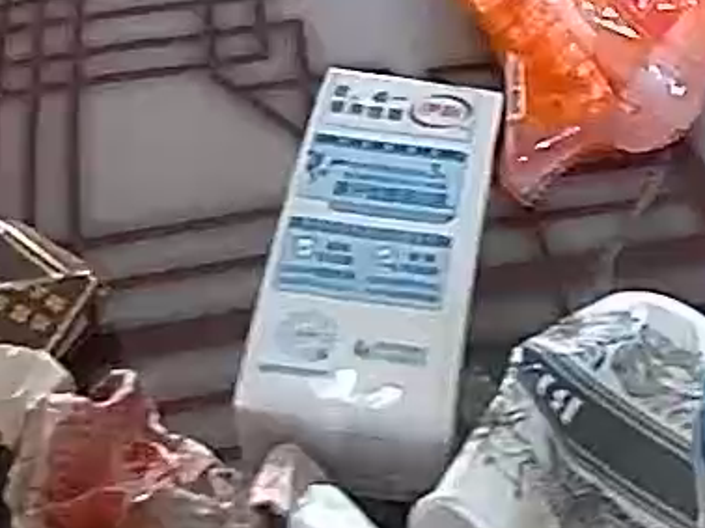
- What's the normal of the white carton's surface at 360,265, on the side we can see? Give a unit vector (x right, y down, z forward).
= x=-0.02, y=-0.61, z=-0.79
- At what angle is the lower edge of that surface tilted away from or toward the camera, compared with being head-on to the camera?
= Toward by 38°.
